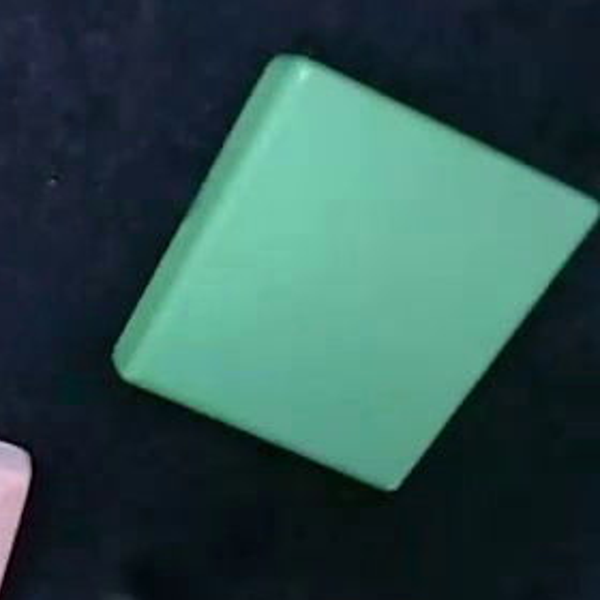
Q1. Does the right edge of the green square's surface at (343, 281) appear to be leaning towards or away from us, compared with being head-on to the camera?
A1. away

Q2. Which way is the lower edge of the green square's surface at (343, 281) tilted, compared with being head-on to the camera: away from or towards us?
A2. away

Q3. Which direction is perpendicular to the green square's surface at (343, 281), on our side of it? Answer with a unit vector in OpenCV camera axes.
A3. [0.30, 0.28, -0.91]

